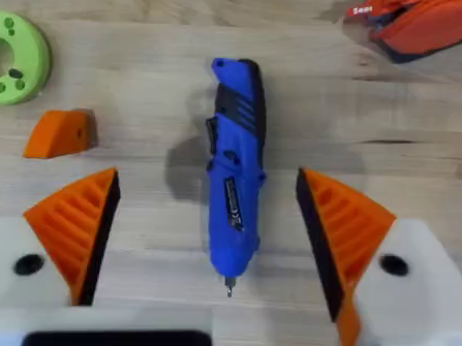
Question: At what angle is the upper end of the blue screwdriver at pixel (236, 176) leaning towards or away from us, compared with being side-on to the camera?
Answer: 6 deg towards us.

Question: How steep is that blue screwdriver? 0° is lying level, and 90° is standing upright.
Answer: 3 deg.

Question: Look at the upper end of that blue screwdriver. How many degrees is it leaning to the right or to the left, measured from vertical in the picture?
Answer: 2 deg to the right.

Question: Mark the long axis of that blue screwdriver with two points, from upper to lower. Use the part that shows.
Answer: (240, 58) and (231, 297)

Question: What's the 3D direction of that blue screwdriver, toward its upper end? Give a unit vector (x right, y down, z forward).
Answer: x=0.04, y=-1.00, z=-0.08

